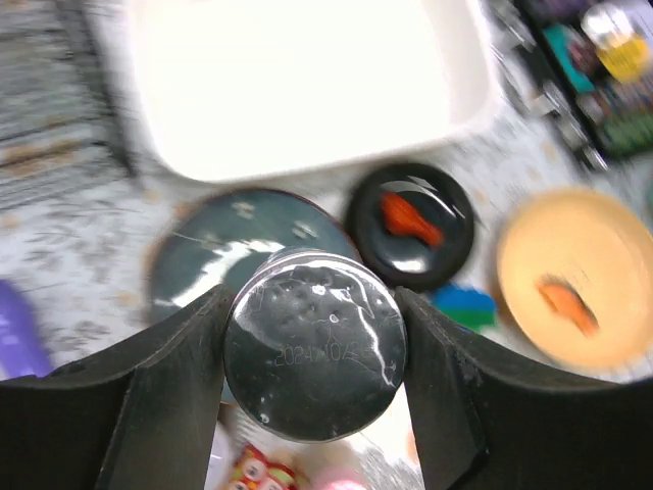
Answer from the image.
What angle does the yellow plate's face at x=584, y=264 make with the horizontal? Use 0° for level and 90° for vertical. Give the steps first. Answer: Normal (right, down, forward): x=0.13, y=-0.20, z=-0.97
Up: x=0.12, y=-0.21, z=-0.97
Result: 1 degree.
